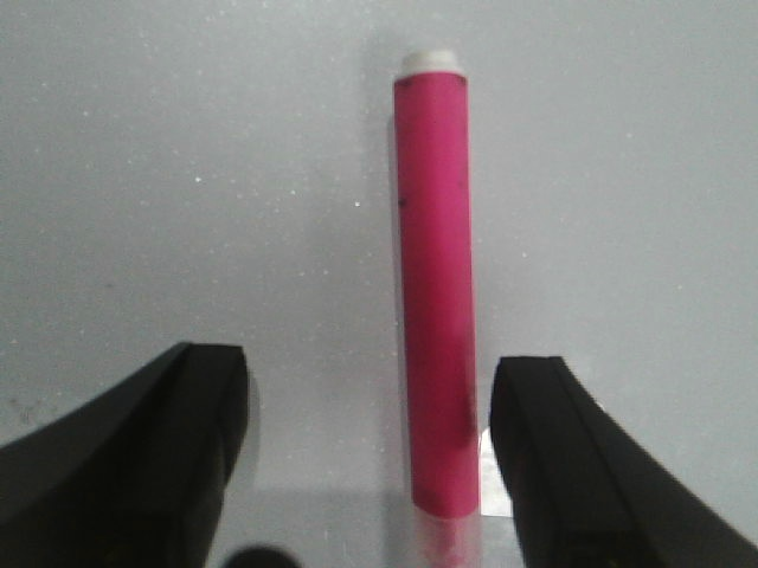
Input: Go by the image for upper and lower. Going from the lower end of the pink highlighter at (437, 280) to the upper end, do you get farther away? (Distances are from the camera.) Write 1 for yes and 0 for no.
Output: 0
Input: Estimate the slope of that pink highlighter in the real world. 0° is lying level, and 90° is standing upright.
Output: 2°
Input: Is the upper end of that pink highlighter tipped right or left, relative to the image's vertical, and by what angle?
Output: 3° left
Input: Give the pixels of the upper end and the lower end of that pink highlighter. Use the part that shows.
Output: (427, 51) and (448, 518)
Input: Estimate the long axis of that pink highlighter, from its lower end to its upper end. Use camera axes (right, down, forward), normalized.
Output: (-0.05, -0.99, -0.15)
